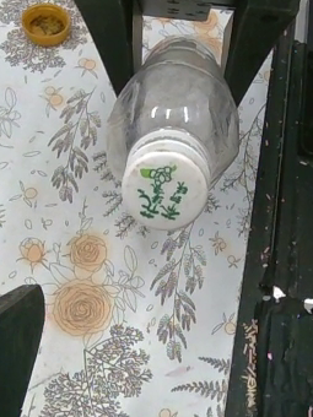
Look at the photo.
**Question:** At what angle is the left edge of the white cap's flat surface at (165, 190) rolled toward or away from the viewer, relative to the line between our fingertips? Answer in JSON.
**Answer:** {"direction": "away", "degrees": 1}

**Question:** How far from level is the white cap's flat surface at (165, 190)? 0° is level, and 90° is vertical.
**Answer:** 51 degrees

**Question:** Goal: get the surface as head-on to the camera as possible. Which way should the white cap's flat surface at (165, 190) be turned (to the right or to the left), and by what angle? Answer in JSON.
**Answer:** {"turn": "right", "degrees": 4}

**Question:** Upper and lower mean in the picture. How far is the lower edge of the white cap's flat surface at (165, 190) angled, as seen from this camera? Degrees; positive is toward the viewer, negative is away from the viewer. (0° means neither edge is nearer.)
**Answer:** -21

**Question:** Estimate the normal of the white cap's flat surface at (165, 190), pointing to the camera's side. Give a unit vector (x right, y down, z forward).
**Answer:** (-0.08, 0.39, -0.92)

